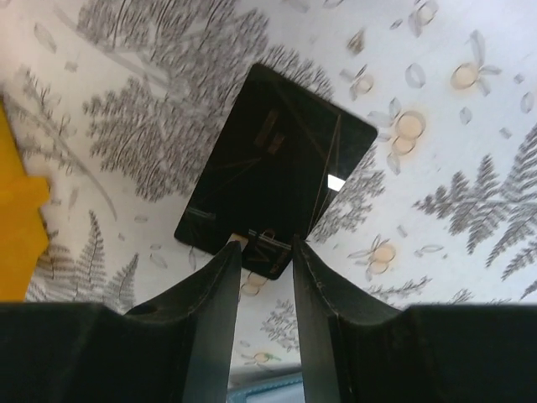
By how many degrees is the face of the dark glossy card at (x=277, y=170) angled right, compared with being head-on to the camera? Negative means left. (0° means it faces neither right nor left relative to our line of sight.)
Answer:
0
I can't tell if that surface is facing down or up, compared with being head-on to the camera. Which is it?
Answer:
Down
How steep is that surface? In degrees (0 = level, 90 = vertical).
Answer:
1 degree
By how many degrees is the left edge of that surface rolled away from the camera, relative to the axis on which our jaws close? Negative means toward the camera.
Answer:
1
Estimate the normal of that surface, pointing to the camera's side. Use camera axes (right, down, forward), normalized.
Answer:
[-0.03, 0.45, -0.89]
